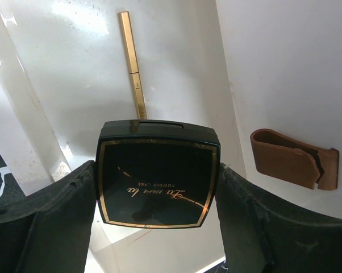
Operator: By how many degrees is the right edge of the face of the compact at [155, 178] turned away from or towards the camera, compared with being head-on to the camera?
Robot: 0 degrees
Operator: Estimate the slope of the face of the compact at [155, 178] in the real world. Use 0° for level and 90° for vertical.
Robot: 21 degrees
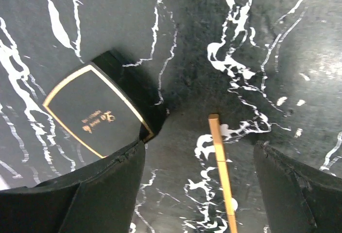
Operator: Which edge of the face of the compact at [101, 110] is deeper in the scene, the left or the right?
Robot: left
